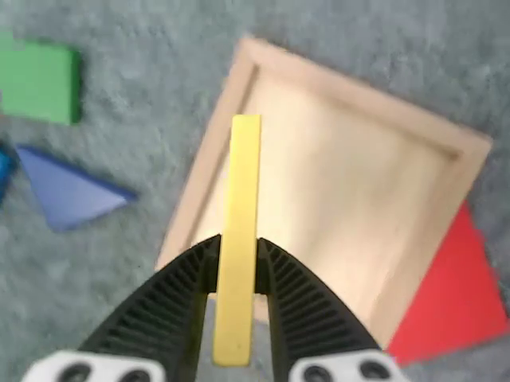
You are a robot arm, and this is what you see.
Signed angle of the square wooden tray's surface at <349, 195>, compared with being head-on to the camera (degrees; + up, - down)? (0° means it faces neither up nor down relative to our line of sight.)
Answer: -8
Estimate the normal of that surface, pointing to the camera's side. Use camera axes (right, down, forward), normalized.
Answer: x=-0.14, y=0.13, z=-0.98
